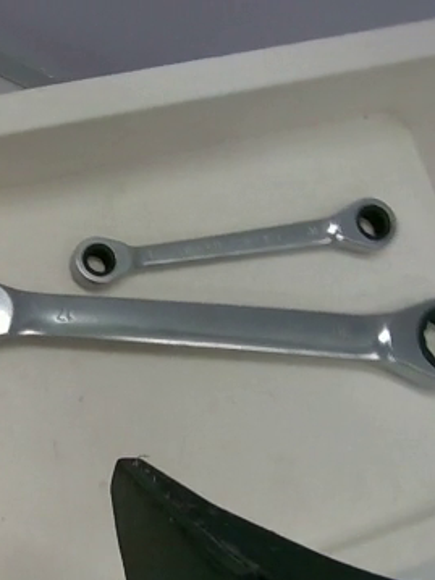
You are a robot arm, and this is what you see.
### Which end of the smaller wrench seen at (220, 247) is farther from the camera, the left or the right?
right

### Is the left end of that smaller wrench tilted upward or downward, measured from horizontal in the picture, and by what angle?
down by 7 deg

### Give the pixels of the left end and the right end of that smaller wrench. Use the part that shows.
(71, 266) and (395, 225)

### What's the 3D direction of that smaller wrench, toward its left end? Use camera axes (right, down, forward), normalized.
[-0.85, 0.10, -0.52]

